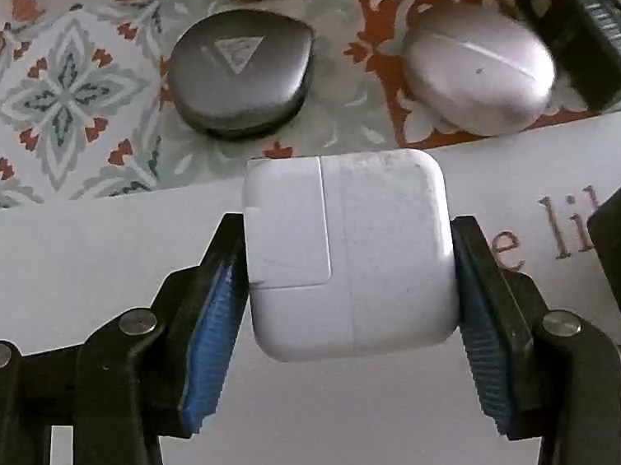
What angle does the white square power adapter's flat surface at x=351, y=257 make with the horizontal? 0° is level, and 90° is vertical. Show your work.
Normal (right, down, forward): (0.00, -0.07, -1.00)
Up: (-0.03, -0.27, -0.96)
Result: 12 deg
